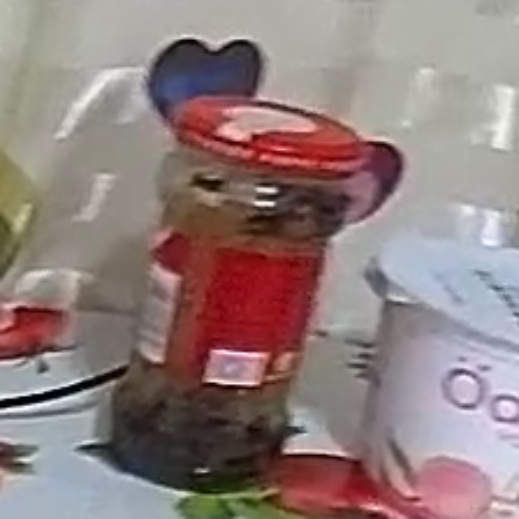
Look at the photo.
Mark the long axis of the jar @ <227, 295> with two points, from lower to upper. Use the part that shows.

<181, 489> and <278, 104>

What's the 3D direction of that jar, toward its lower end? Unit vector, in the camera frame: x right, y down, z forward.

(-0.22, 0.92, 0.32)

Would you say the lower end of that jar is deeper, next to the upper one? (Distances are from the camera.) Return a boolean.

true

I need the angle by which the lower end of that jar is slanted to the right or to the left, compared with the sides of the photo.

14° to the left

